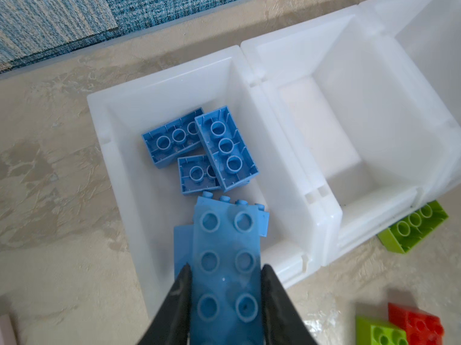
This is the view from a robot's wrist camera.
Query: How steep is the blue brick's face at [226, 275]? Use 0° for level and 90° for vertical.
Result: 13 deg.
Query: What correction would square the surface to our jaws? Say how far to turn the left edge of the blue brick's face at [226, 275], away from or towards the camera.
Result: Turn it away from the camera by 1 deg.
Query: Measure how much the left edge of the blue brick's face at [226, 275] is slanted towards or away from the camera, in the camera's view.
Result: Towards by 2 deg.
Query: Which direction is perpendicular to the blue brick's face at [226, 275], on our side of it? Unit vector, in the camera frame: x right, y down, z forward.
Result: (0.05, -0.42, -0.91)
